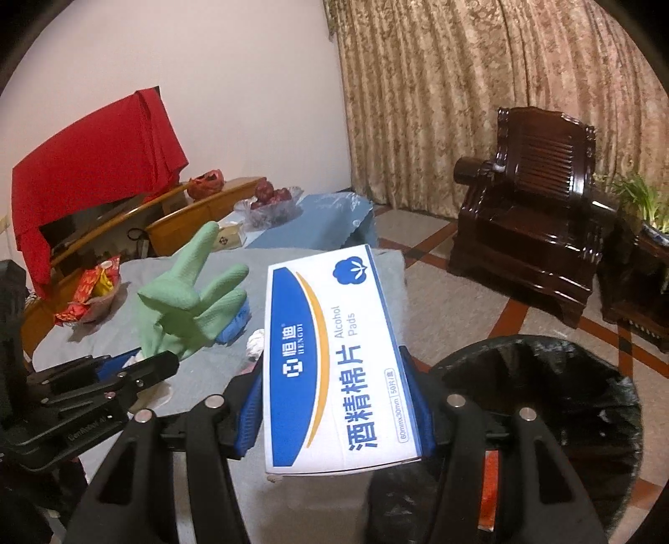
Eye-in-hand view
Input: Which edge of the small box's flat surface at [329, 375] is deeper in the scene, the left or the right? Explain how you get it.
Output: Normal (right, down, forward): [-0.18, -0.66, -0.73]
Result: the left edge
